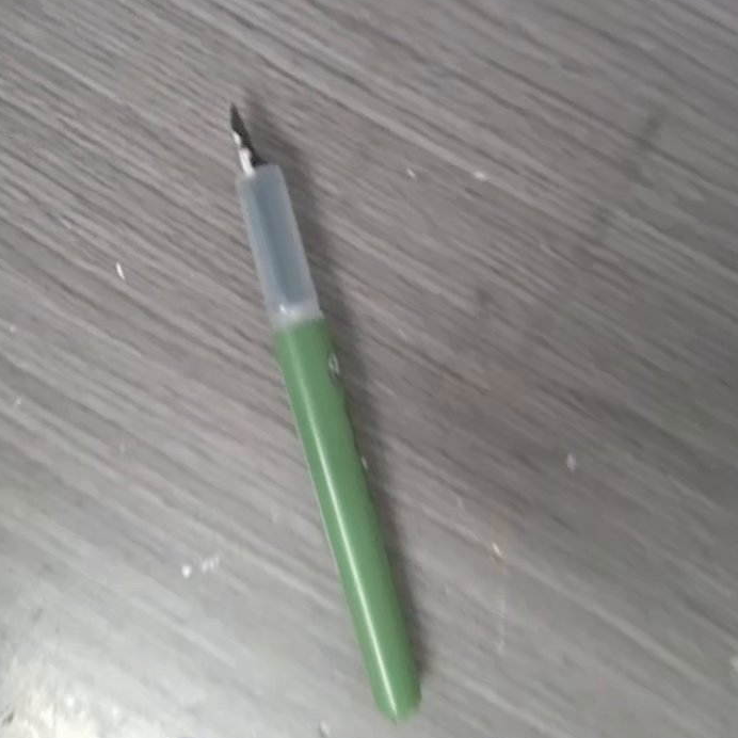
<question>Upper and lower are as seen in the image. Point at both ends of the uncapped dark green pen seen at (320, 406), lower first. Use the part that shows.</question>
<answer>(403, 719) and (239, 104)</answer>
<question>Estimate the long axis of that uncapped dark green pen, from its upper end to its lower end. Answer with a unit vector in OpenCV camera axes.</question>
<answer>[0.27, 0.96, 0.04]</answer>
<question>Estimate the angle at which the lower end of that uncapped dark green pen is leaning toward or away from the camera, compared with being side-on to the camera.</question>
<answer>away from the camera by 5°</answer>
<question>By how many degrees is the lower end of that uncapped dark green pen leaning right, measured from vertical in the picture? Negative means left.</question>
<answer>15</answer>
